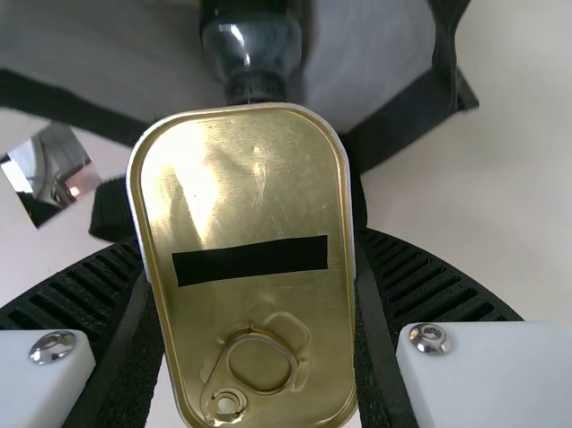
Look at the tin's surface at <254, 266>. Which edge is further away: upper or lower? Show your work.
Normal (right, down, forward): [0.06, 0.12, -0.99]
Result: The lower edge.
